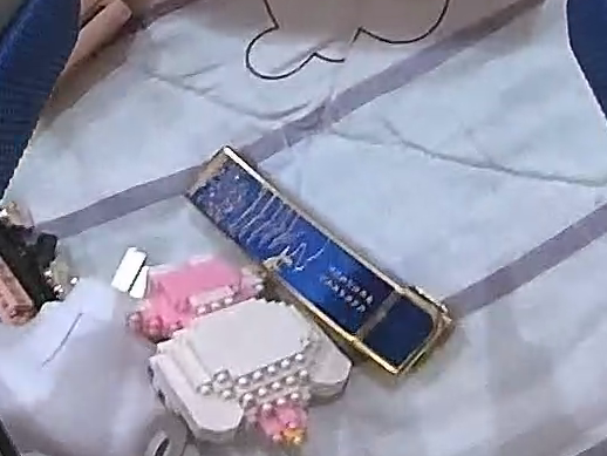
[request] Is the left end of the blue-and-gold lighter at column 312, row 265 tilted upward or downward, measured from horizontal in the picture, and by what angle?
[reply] 39 degrees up.
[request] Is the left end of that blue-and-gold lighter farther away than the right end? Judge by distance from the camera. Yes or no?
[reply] Yes.
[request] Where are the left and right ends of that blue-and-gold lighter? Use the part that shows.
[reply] column 202, row 167 and column 429, row 354
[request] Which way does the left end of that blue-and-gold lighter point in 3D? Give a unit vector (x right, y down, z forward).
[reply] x=-0.71, y=-0.64, z=0.30
